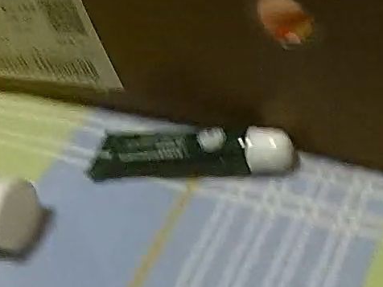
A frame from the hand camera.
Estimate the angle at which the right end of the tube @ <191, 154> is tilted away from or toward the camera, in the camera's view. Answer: 24 deg toward.
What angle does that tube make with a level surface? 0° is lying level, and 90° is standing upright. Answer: 5 deg.
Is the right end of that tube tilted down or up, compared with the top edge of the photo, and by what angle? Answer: 2 deg up.
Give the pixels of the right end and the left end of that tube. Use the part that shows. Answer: <298, 151> and <85, 160>
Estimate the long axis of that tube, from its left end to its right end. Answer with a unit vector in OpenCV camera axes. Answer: [0.92, -0.03, -0.40]
